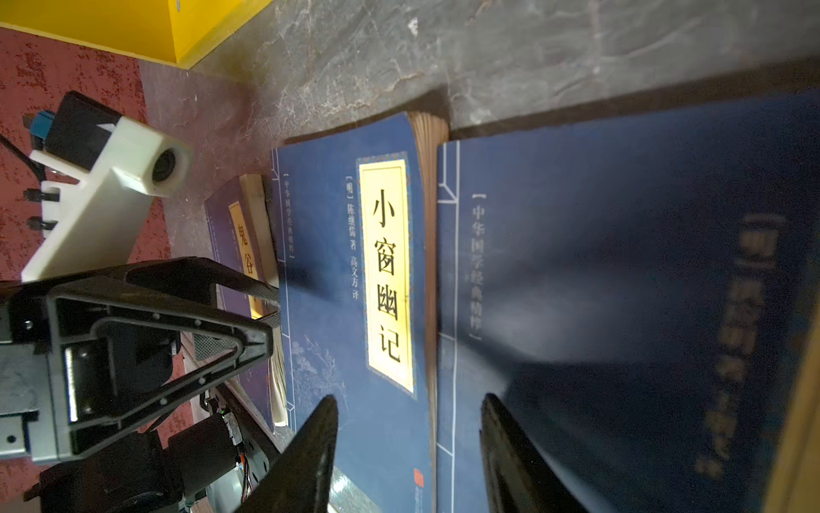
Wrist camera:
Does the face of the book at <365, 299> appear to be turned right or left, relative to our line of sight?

left

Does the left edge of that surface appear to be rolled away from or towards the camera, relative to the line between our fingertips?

away

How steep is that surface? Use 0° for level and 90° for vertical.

2°

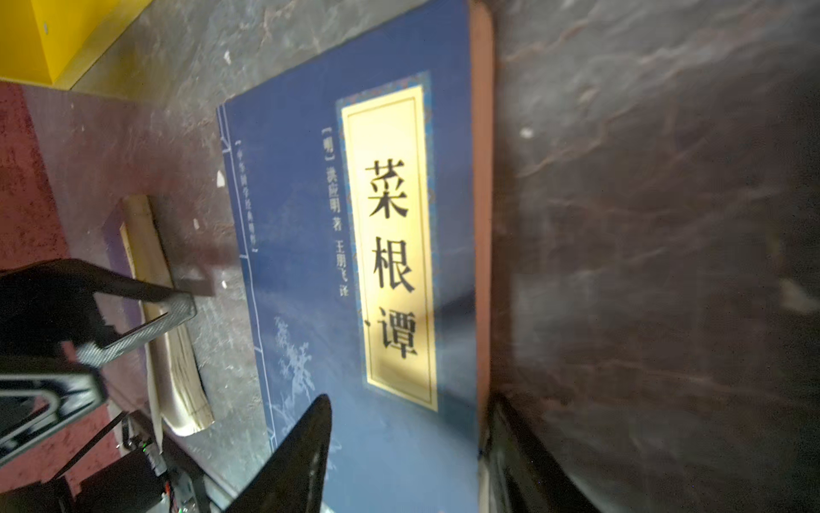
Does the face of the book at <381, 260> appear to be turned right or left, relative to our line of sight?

left

